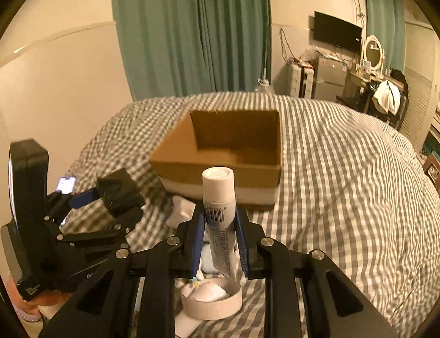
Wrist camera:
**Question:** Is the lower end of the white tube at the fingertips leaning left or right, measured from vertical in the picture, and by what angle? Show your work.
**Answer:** Ends: lower (224, 281); upper (220, 166)
Result: Right by 2 degrees.

